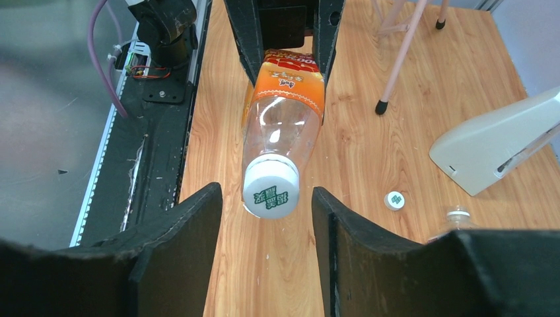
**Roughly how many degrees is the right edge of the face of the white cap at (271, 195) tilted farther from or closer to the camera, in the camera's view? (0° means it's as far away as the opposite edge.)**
1 degree closer

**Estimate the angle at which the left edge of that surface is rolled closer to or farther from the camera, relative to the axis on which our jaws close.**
0 degrees

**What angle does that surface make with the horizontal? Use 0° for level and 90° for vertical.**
52 degrees

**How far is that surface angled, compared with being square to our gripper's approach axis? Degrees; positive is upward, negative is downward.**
24

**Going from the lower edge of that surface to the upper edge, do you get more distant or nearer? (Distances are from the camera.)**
nearer

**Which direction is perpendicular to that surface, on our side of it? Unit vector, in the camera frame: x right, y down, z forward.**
x=0.01, y=0.45, z=-0.89

